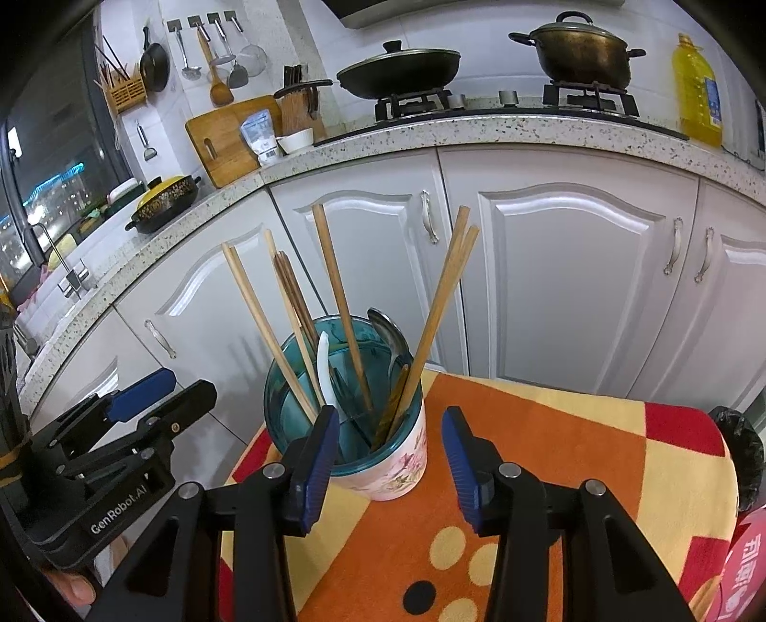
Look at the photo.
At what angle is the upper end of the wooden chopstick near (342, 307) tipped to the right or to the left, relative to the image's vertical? 15° to the left
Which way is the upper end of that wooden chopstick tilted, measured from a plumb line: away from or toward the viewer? away from the viewer
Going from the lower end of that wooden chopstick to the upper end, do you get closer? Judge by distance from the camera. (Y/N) Y
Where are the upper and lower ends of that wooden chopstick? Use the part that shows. (317, 203) and (371, 411)
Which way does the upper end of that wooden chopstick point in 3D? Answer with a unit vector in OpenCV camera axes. (-0.22, -0.95, -0.20)
